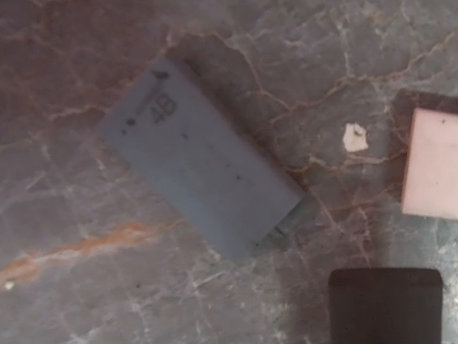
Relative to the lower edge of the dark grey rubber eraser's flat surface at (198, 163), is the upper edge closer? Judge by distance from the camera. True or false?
True.
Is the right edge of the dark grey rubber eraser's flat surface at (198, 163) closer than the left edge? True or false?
True.
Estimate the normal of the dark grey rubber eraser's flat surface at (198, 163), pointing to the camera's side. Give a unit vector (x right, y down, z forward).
(-0.34, 0.16, -0.93)
